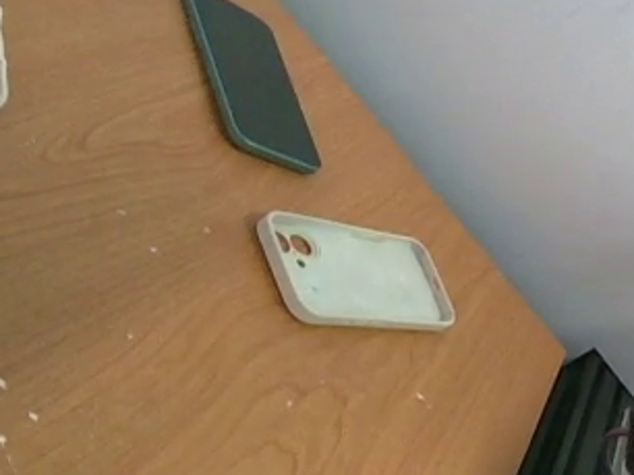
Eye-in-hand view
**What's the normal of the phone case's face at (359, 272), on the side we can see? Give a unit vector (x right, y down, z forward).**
[0.64, -0.54, -0.54]

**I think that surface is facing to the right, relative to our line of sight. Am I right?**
Yes

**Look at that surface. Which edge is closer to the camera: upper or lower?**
The lower edge

